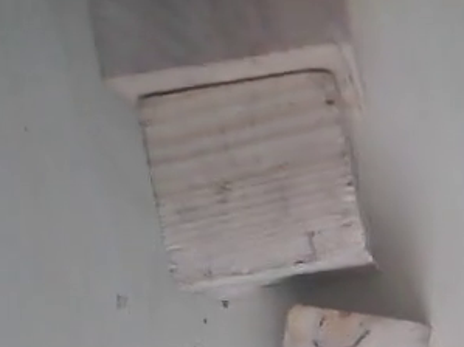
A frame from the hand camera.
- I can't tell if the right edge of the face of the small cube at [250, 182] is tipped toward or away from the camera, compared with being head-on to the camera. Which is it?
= Toward the camera
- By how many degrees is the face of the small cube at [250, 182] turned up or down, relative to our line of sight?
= 13° up
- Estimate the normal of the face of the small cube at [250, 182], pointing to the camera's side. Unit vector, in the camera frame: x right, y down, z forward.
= x=-0.25, y=-0.22, z=-0.94
